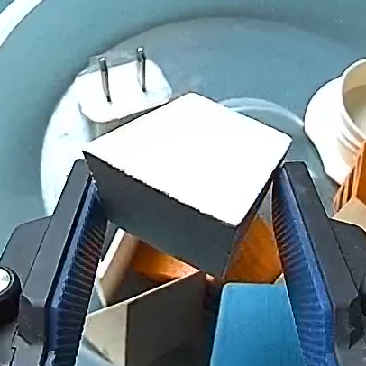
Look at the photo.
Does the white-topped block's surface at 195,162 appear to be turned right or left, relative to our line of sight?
right
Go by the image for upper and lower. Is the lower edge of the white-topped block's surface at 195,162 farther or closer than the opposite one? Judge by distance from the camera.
closer
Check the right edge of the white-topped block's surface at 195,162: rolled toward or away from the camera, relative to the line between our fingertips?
away from the camera
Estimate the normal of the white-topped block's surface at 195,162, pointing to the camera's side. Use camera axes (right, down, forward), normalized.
(0.30, -0.76, -0.57)
